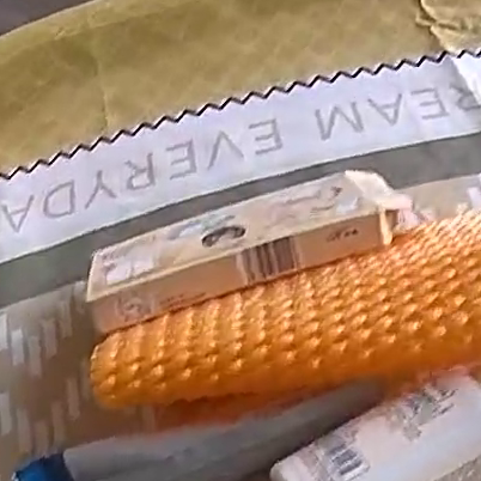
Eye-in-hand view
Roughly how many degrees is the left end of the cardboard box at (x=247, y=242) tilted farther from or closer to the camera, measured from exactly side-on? closer by 3 degrees
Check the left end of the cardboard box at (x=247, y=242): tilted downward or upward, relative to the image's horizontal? down
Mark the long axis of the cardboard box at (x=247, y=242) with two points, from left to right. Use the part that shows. (x=85, y=298) and (x=412, y=198)
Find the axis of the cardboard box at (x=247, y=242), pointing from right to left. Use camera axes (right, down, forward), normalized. (-0.96, 0.28, -0.05)
